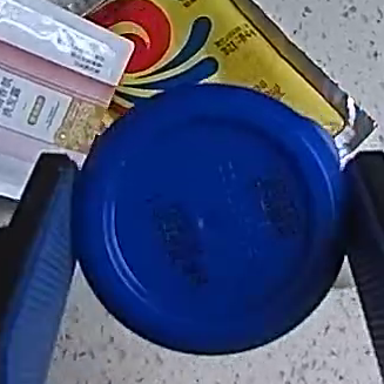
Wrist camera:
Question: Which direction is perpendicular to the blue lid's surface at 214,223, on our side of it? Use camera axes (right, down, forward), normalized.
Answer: (-0.04, -0.11, -0.99)

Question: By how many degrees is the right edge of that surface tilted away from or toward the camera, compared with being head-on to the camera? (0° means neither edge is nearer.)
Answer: 0°

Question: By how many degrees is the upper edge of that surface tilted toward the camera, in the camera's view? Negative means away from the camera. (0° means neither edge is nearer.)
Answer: -4

